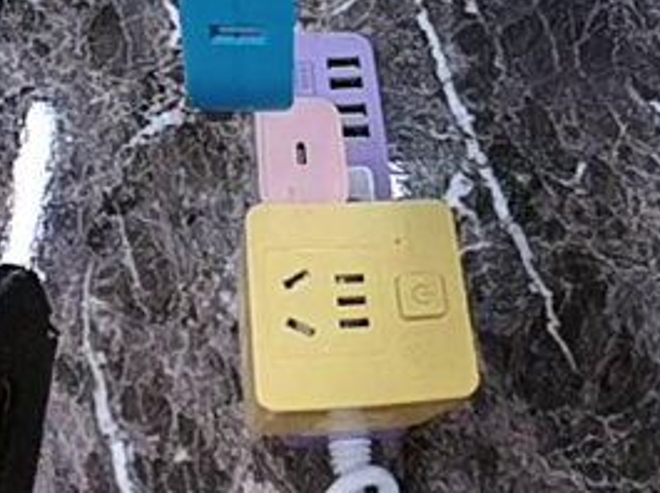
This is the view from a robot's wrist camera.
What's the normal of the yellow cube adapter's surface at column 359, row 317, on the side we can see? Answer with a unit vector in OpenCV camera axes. (0.12, -0.34, -0.93)
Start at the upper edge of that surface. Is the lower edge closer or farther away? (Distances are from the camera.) Closer
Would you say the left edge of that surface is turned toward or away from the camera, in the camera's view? Toward
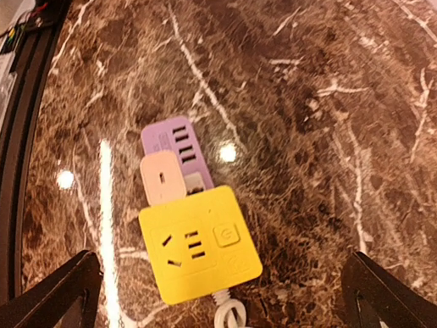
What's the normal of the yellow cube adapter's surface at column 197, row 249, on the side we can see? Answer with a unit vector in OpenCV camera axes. (0.04, -0.42, -0.91)
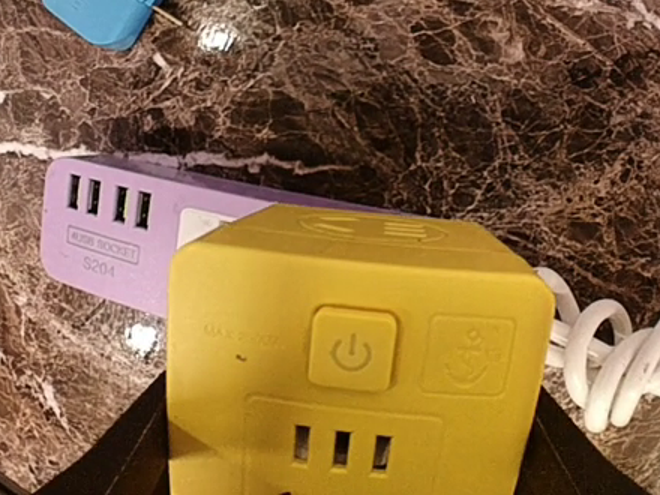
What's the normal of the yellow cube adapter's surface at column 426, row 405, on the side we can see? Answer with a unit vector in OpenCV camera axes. (-0.10, 0.19, -0.98)
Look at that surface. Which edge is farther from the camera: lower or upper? Lower
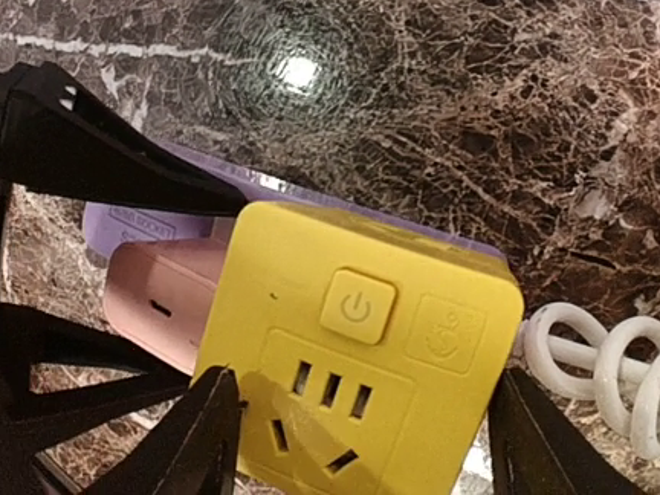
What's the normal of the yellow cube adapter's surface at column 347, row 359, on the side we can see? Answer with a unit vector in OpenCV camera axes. (-0.29, 0.01, -0.96)
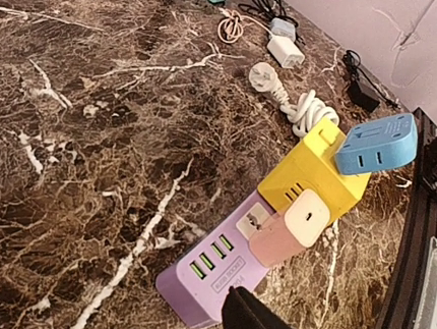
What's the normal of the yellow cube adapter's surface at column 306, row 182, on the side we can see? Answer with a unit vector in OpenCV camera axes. (-0.55, 0.38, -0.75)
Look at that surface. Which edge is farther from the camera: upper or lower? Lower
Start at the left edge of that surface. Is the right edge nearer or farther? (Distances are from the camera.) Nearer
